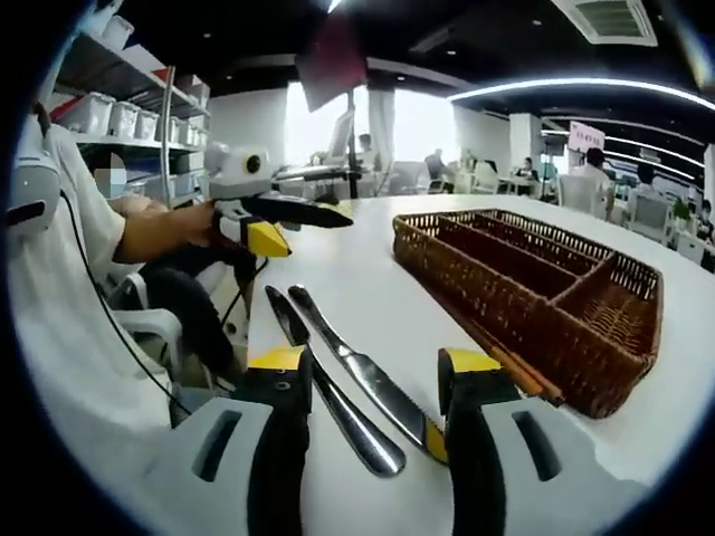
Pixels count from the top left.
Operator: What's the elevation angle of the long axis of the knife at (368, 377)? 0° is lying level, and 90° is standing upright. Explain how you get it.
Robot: Ends: upper (292, 285); lower (453, 457)
Axis, lower to upper (right, down, forward): x=-0.53, y=-0.35, z=0.77
Up: x=-0.03, y=-0.91, z=-0.42
Result: 0 degrees
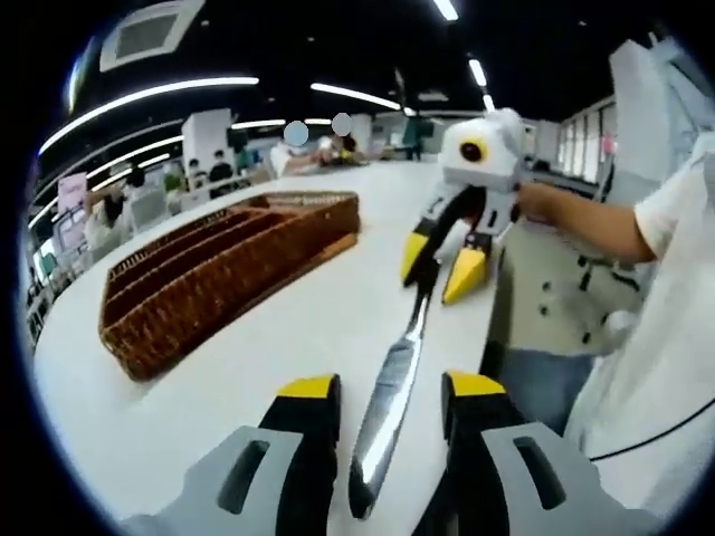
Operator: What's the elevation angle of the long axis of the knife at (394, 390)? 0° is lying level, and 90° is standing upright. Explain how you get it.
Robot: Ends: upper (433, 258); lower (346, 514)
Axis, lower to upper (right, down, forward): x=0.38, y=-0.48, z=0.79
Up: x=-0.09, y=-0.87, z=-0.48
Result: 1 degree
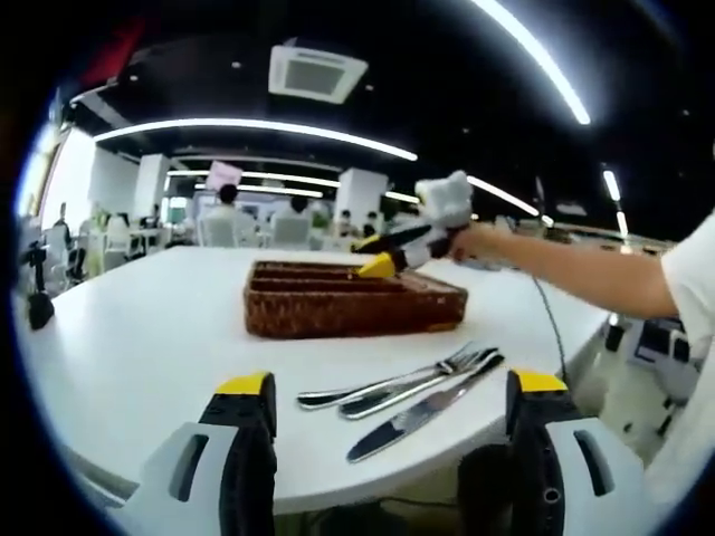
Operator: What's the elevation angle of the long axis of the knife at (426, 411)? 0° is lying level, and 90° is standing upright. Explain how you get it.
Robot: Ends: right (502, 355); left (344, 454)
Axis, left to right (right, down, forward): x=0.82, y=0.00, z=0.57
Up: x=0.10, y=-0.98, z=-0.15
Result: 0 degrees
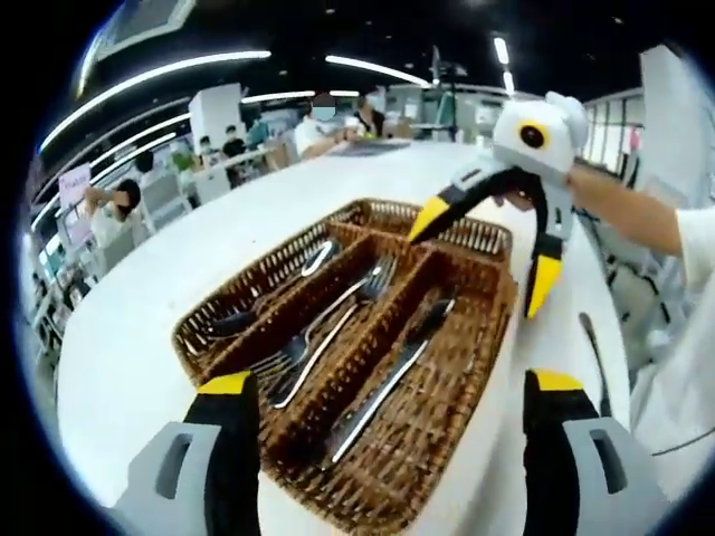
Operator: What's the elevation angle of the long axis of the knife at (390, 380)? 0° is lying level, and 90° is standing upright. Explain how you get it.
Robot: Ends: lower (323, 460); upper (451, 291)
Axis, upper to lower (right, down, forward): x=-0.63, y=0.51, z=-0.59
Up: x=-0.11, y=-0.80, z=-0.59
Result: 1 degree
